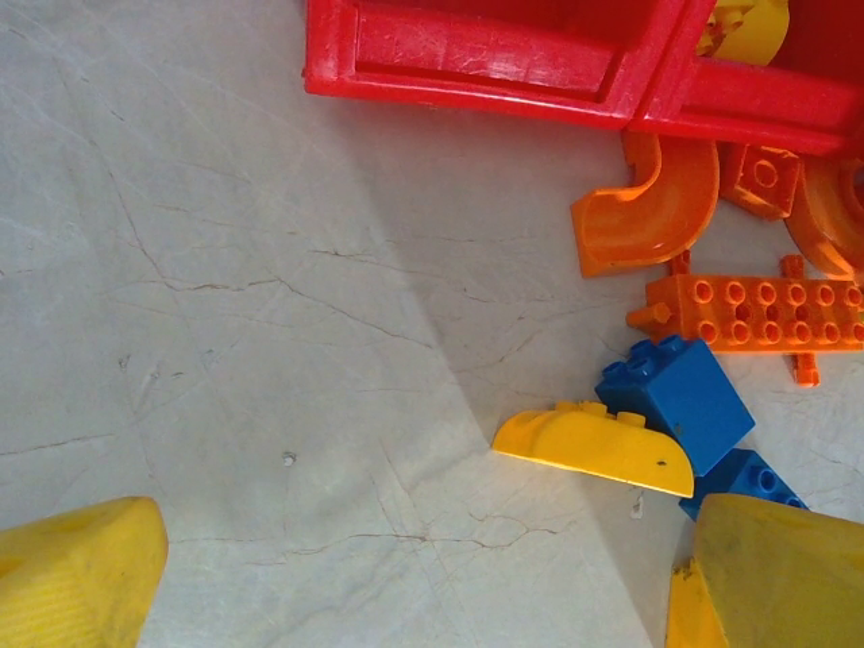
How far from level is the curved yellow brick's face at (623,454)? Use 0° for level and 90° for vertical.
0 degrees
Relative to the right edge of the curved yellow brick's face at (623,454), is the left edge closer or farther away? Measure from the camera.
closer
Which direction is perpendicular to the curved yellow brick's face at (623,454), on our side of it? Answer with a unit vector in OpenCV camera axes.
[0.28, -0.14, -0.95]
